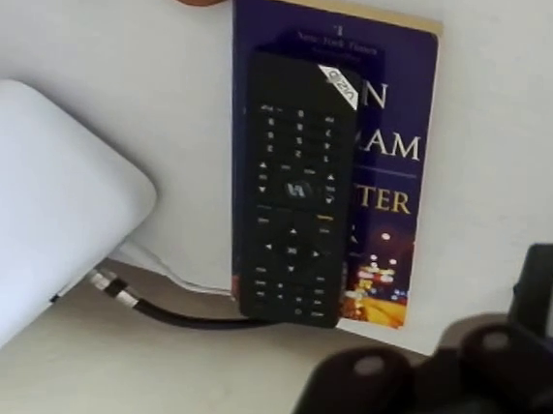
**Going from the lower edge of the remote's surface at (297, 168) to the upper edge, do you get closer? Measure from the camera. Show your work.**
Normal (right, down, forward): x=-0.35, y=0.49, z=-0.80
Result: Yep.

